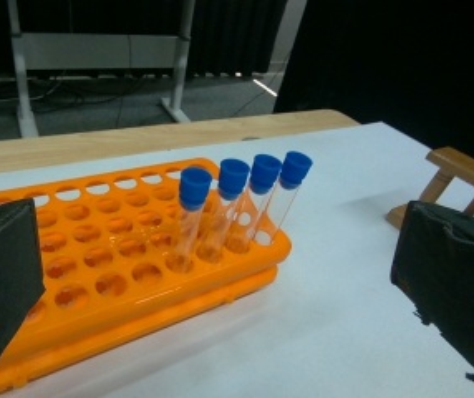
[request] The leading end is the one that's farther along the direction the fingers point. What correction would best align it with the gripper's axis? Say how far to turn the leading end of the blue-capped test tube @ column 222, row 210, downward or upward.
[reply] turn it upward by 65°
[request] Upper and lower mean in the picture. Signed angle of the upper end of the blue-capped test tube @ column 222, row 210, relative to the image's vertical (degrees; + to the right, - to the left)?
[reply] 18
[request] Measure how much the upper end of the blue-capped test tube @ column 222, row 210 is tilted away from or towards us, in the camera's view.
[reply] towards us by 43°
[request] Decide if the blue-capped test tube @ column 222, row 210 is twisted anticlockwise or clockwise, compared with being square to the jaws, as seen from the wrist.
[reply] clockwise
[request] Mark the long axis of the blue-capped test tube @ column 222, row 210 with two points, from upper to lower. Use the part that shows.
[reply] column 239, row 159 and column 206, row 261
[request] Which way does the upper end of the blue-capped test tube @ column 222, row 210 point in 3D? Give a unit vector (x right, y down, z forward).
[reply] x=0.25, y=-0.73, z=-0.63
